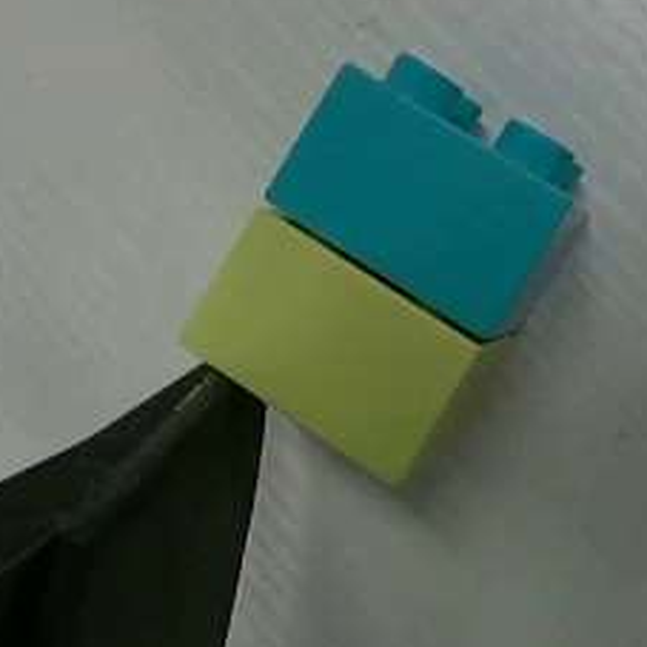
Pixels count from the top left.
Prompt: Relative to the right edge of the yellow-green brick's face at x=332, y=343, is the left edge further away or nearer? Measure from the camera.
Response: Further away

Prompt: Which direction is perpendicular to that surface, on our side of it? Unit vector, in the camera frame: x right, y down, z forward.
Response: x=-0.30, y=0.03, z=-0.95

